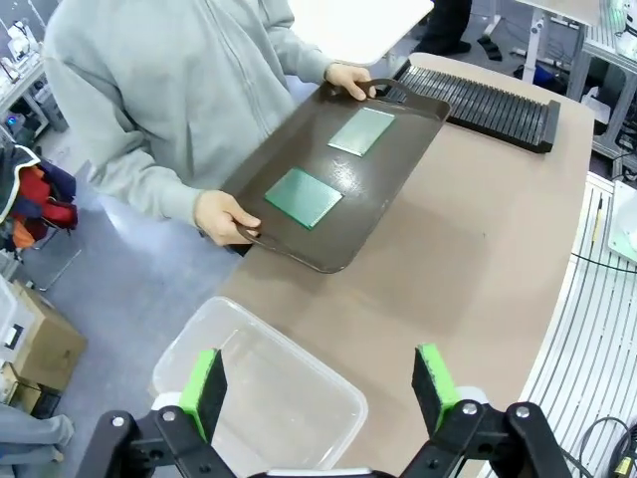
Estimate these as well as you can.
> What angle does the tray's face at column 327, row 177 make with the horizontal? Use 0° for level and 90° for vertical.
5°.
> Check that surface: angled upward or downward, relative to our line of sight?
Up.
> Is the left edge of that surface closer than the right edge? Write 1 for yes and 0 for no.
0
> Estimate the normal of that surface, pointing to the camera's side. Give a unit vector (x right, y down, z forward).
(-0.29, -0.52, -0.81)
